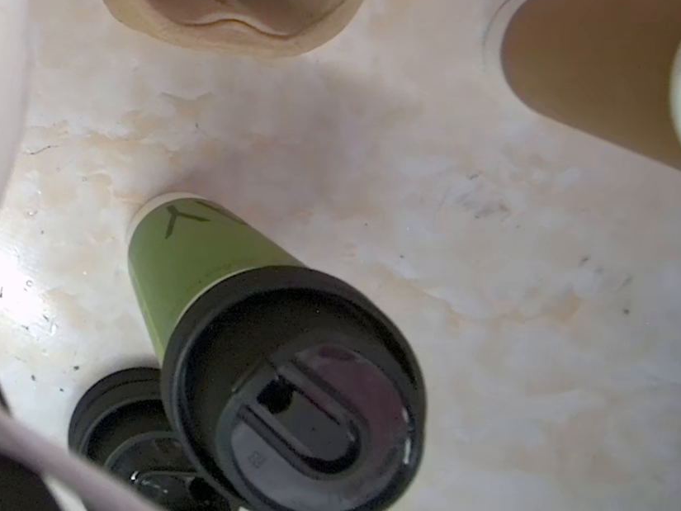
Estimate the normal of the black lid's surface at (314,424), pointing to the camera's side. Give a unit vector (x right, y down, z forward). x=0.50, y=0.41, z=-0.76
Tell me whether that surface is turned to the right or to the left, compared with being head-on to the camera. To the right.
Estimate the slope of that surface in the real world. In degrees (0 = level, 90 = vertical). 2°.
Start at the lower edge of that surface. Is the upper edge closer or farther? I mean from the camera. Closer.
